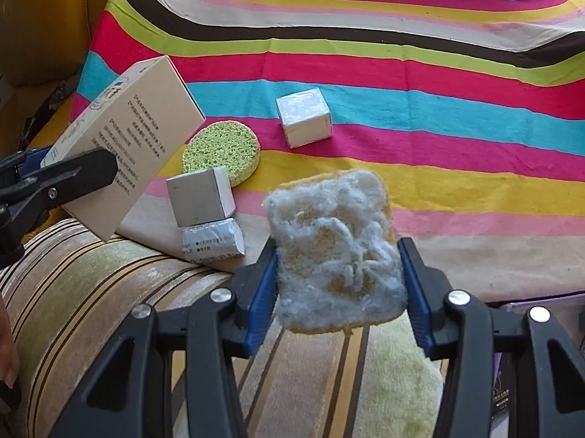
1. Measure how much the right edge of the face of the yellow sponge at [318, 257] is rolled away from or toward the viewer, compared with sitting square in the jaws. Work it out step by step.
Normal (right, down, forward): (-0.25, -0.21, -0.95)
Line between the fingertips: (0.99, 0.02, -0.17)
Result: 5° toward
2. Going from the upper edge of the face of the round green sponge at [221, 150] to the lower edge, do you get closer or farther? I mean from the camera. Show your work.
Normal (right, down, forward): (-0.16, -0.40, -0.90)
Result: Closer
